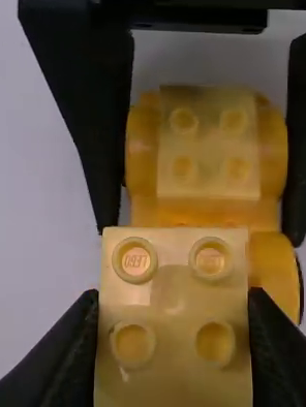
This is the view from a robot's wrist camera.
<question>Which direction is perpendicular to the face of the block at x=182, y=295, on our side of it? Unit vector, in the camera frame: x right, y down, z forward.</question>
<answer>[-0.02, -0.22, -0.97]</answer>
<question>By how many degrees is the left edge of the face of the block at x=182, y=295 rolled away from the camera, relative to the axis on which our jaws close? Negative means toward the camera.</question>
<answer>-2</answer>
